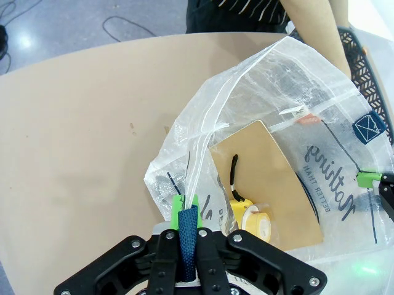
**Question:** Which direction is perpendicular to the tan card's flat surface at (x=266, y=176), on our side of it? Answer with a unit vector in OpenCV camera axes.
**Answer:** x=-0.45, y=0.38, z=-0.81

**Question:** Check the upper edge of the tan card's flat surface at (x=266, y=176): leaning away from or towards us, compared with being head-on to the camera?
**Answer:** Towards

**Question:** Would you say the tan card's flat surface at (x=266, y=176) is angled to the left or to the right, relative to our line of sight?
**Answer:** Left

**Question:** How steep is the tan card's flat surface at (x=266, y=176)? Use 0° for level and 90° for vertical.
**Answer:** 55 degrees

